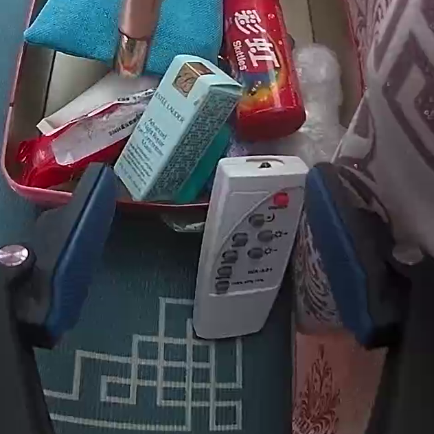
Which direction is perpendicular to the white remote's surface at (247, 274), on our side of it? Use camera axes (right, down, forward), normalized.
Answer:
[0.27, 0.57, -0.77]
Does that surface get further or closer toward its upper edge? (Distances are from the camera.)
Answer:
Closer.
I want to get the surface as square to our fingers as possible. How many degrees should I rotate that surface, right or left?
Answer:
Turn it 15° left.
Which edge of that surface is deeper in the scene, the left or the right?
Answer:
Right.
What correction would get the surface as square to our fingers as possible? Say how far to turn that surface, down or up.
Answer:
Turn it 1° up.
